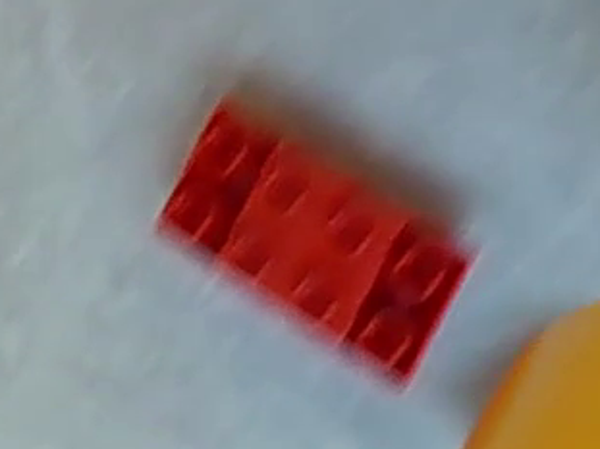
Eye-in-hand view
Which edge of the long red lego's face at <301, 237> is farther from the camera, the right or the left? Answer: left
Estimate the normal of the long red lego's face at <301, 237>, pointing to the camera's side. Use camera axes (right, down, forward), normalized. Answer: [-0.30, 0.00, -0.95]
